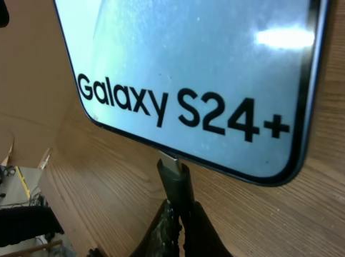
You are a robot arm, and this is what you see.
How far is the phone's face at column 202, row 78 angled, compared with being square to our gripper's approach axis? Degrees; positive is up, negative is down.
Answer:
0
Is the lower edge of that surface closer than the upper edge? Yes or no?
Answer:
No
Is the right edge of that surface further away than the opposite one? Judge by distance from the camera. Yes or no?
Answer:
No
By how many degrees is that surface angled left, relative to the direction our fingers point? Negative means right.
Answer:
37
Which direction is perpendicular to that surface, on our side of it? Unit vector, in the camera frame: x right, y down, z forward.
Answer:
[-0.65, 0.33, -0.68]
